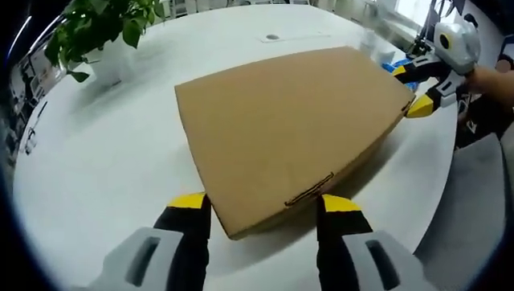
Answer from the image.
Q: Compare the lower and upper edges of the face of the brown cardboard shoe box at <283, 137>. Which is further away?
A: upper
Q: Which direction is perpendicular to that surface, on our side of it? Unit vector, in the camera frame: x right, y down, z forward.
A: (0.01, -0.52, -0.85)
